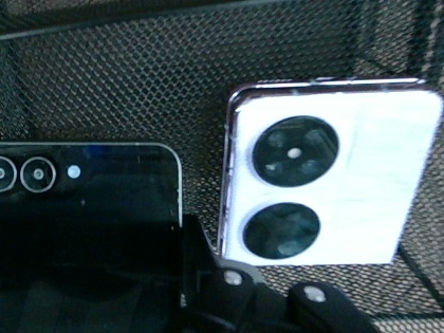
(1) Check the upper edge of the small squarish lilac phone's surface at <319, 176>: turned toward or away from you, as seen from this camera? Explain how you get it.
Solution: Normal (right, down, forward): x=0.24, y=0.58, z=-0.78
Result: Toward.
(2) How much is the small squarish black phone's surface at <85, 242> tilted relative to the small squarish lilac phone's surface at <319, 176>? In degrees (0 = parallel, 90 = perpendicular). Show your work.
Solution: Normal (right, down, forward): x=0.30, y=0.13, z=-0.94
Other normal: x=0.24, y=0.58, z=-0.78
Result: 28 deg.
